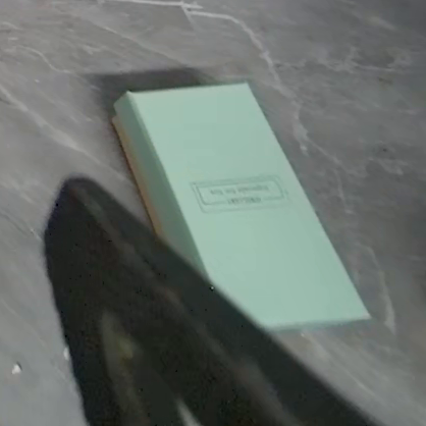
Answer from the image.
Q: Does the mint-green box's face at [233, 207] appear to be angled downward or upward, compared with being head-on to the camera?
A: up
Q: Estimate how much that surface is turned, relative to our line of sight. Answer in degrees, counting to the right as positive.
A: 29
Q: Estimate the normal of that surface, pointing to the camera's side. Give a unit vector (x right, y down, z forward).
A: (0.45, -0.24, -0.86)
